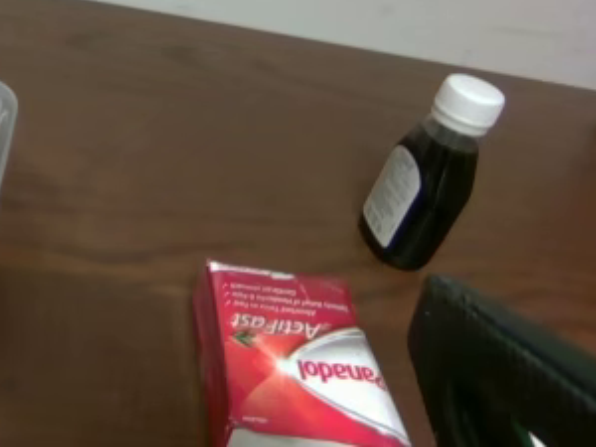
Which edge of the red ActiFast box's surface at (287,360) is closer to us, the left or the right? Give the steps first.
Normal (right, down, forward): x=0.32, y=-0.72, z=-0.62
Result: Left
